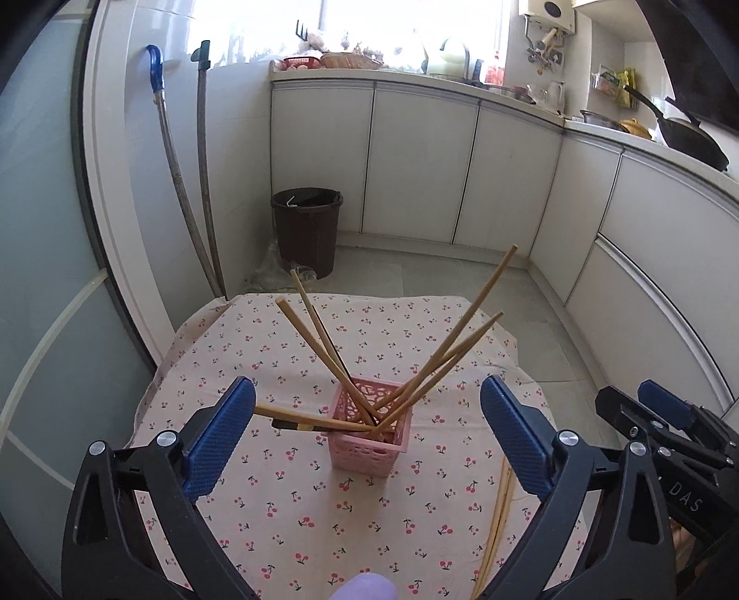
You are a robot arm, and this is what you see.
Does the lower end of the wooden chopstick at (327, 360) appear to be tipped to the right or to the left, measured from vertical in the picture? to the right
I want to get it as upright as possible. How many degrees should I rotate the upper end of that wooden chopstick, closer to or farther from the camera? turn it farther from the camera by 2°
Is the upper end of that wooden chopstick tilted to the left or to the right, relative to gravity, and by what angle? to the left by 25°
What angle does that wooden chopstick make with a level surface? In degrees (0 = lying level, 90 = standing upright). 65°
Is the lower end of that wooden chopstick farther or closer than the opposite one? farther
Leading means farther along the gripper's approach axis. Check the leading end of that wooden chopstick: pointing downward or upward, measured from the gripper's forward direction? downward
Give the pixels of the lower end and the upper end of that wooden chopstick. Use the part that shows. (378, 420) and (278, 297)
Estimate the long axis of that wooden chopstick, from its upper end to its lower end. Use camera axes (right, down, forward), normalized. [0.35, 0.70, 0.62]
